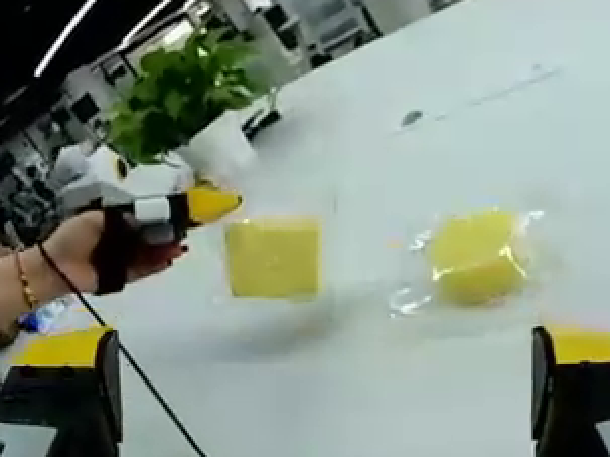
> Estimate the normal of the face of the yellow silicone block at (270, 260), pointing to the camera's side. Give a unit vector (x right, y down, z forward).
[-0.03, 0.18, -0.98]
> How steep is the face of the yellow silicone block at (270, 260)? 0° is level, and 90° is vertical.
69°
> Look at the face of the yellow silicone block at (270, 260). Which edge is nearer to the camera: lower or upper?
the upper edge
